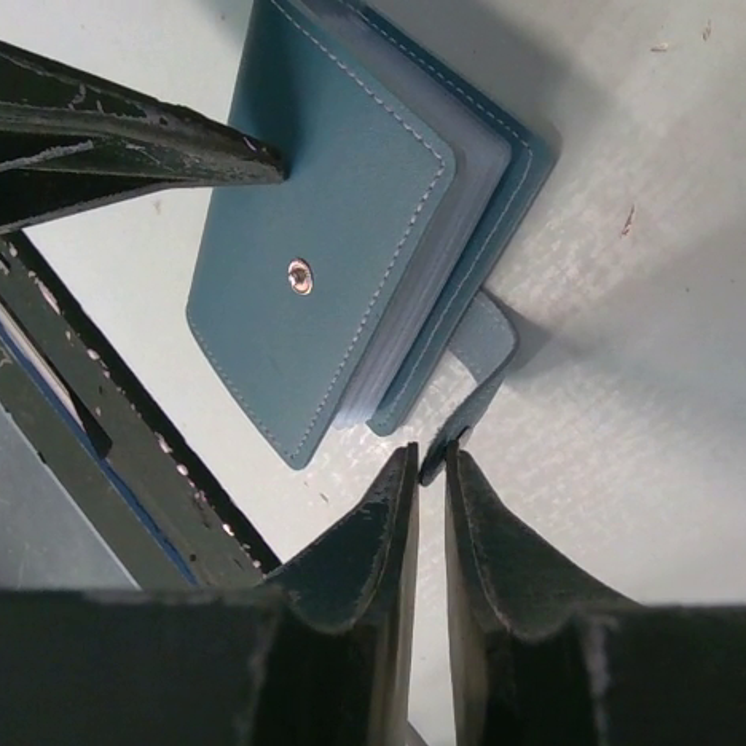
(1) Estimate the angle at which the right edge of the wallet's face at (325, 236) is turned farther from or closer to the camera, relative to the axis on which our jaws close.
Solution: closer to the camera by 40 degrees
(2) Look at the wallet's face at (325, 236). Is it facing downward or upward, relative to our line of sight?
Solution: downward
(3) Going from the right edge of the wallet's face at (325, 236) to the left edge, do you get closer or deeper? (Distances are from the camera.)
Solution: deeper
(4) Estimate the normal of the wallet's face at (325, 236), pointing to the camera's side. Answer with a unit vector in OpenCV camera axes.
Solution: (-0.71, 0.23, -0.67)
